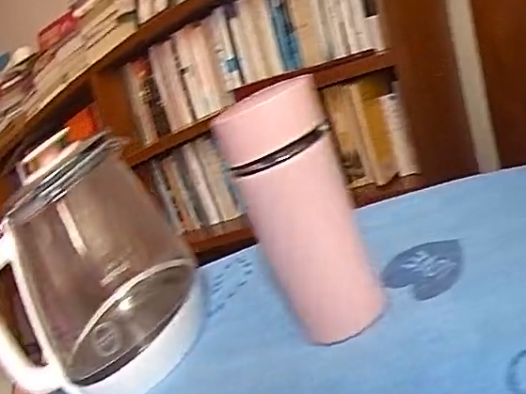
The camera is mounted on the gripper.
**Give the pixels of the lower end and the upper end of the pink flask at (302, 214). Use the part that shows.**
(351, 336) and (262, 90)

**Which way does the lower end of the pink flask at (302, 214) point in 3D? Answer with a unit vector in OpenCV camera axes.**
(0.39, 0.89, 0.25)

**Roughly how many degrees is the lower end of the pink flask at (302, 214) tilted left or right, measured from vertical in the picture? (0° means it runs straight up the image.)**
20 degrees right

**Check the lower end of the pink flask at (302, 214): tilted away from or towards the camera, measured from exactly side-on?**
away from the camera

